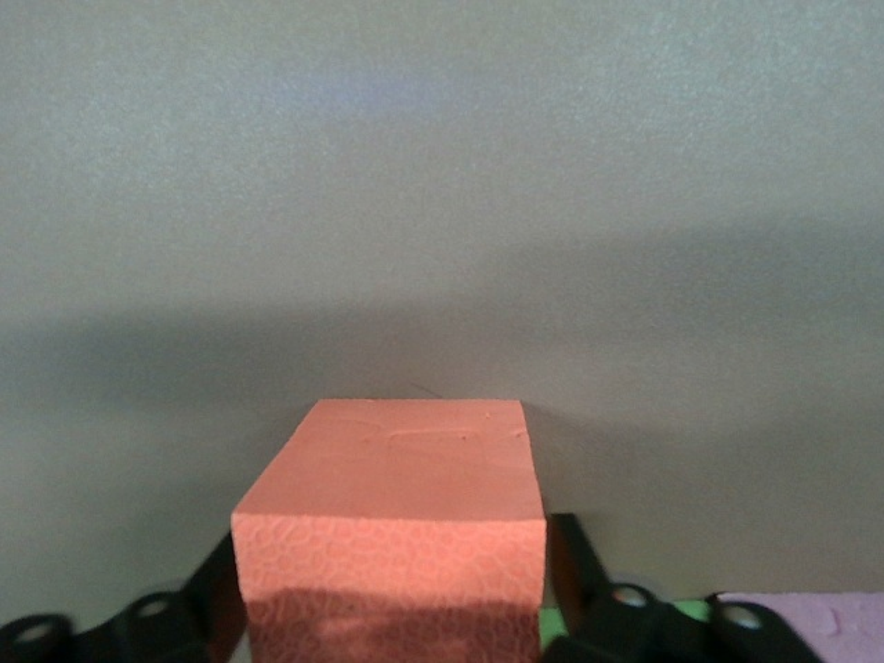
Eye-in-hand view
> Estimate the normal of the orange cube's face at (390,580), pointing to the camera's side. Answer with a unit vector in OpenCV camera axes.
[-0.09, 0.22, -0.97]
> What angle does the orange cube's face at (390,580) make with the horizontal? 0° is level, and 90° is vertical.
1 degree
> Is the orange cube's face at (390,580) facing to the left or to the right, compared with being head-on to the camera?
Left
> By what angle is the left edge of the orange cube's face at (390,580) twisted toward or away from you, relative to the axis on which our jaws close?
Away by 6 degrees
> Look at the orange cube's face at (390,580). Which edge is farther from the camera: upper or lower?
Lower
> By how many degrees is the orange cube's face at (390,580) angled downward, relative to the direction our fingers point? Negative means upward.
6
